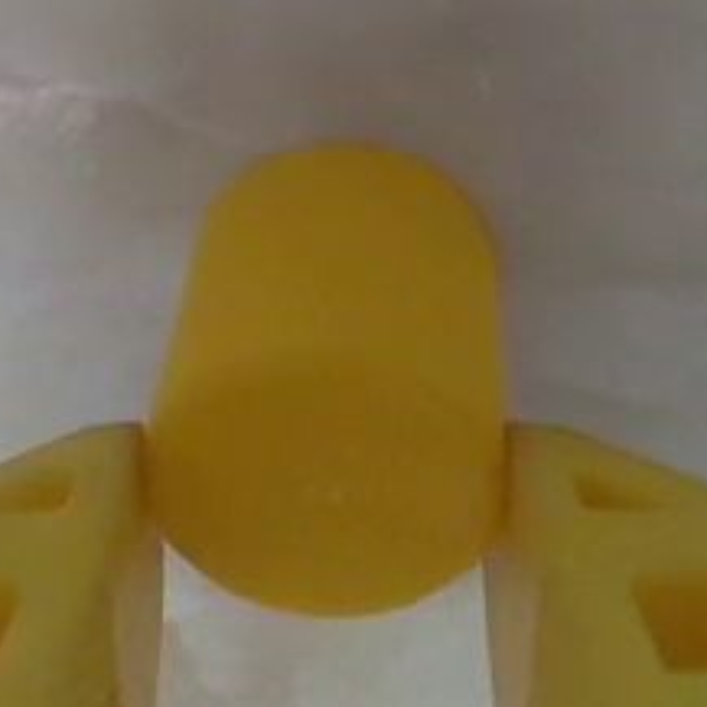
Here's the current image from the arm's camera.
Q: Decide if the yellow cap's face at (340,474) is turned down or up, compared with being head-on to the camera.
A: Down
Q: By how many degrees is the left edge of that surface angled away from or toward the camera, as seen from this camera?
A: Away from the camera by 6°
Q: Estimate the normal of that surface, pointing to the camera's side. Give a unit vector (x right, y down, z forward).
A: x=-0.07, y=0.54, z=-0.84
